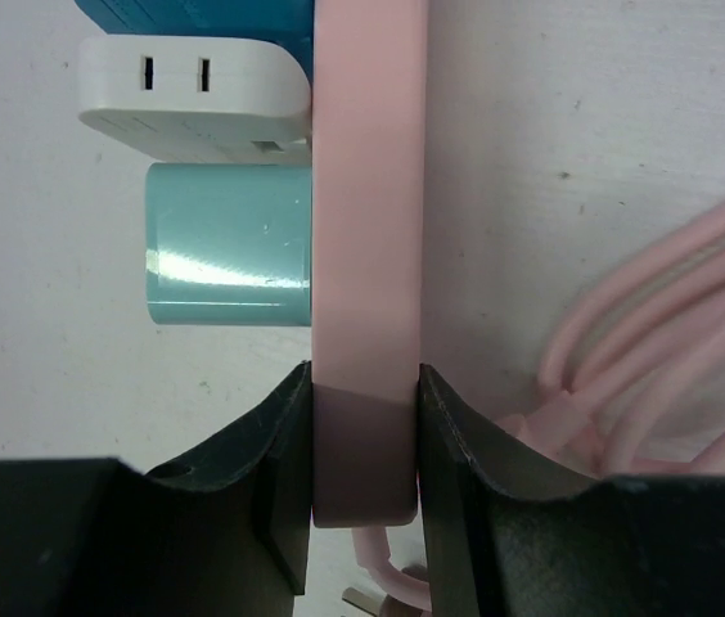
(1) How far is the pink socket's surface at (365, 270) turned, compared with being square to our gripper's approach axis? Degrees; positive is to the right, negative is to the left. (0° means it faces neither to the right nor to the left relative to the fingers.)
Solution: 0
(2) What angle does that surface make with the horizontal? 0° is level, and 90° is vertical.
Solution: 24 degrees
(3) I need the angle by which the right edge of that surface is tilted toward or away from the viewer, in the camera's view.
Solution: Toward by 1 degree
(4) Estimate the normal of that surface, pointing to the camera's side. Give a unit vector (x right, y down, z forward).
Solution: [-0.02, 0.09, -1.00]
